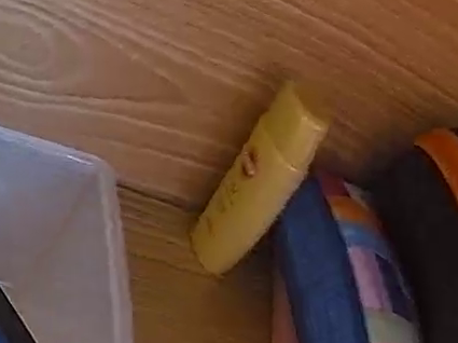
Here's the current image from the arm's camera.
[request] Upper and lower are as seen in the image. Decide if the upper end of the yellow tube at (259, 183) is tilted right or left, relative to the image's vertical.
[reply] Right
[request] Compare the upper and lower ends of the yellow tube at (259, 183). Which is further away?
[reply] Lower
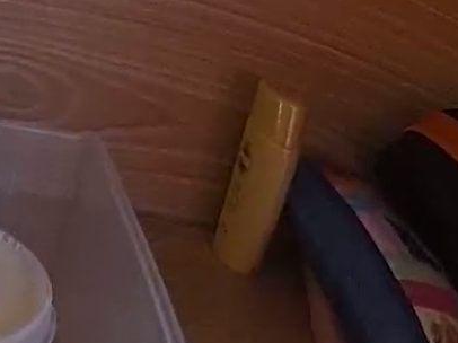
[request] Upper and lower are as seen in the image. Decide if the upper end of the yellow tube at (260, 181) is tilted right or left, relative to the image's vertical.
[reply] Right
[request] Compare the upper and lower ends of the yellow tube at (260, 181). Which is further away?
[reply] Lower
